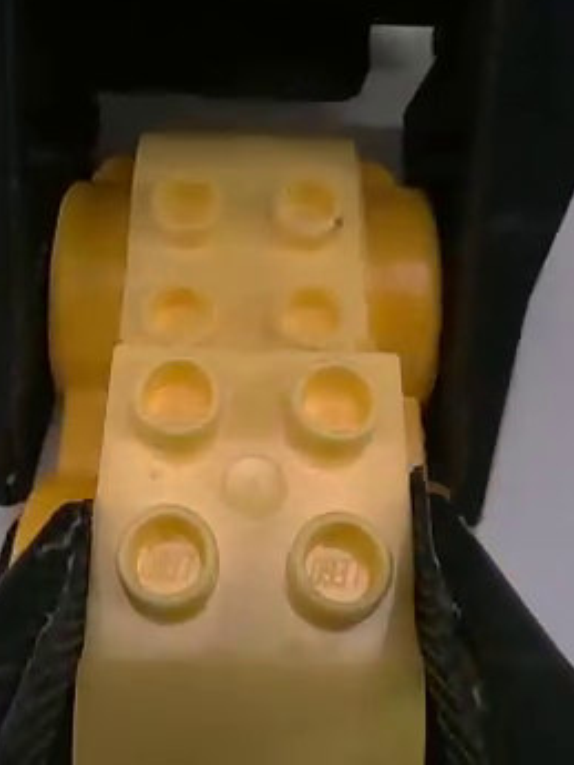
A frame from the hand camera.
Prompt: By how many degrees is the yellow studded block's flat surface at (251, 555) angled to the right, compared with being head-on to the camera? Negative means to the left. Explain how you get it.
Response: Normal (right, down, forward): (0.04, -0.36, -0.93)
Result: 0

